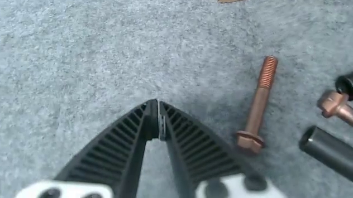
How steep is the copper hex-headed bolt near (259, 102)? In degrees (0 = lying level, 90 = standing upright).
6°
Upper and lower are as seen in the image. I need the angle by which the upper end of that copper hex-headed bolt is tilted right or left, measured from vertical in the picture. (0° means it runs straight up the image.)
Right by 15°
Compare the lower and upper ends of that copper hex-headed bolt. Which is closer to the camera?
The lower end
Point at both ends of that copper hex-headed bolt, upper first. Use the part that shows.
(272, 56) and (246, 150)
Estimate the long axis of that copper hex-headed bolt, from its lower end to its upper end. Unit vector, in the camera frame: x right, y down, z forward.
[0.39, -0.83, 0.40]
